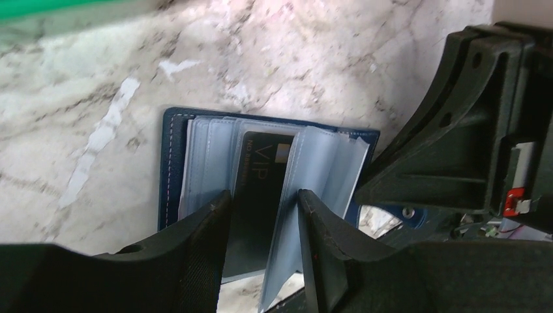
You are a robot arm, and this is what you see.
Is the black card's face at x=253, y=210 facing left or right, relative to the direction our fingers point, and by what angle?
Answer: right by 24 deg
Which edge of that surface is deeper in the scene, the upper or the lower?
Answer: the lower edge
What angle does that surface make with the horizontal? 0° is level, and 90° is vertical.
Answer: 10 deg
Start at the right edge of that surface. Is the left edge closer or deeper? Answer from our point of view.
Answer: closer
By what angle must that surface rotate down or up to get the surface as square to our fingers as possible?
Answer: turn it down by 29 deg
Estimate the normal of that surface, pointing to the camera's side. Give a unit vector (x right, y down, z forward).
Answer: [0.37, 0.32, -0.87]
